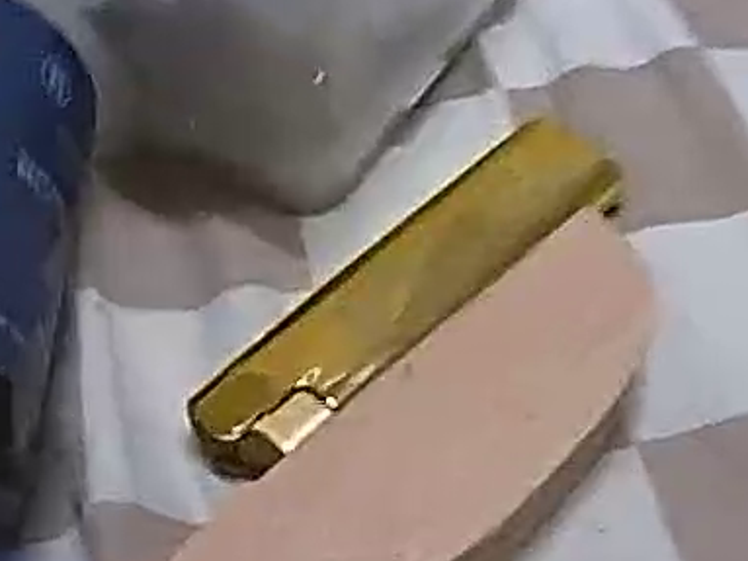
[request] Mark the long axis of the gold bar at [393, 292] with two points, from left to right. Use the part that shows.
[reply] [200, 458] and [587, 130]
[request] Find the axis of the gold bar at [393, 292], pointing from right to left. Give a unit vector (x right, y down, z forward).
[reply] x=-0.68, y=0.57, z=-0.46
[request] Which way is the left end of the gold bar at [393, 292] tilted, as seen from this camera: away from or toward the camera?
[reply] Toward
